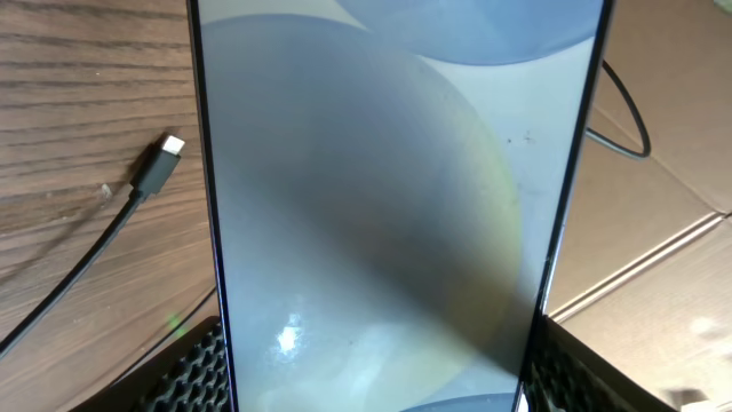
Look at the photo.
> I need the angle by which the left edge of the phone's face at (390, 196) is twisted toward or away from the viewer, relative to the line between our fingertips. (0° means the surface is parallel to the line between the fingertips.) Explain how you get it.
Normal (right, down, forward): x=-0.01, y=0.33, z=-0.94
Line between the fingertips: x=1.00, y=0.01, z=0.00
Result: 0 degrees
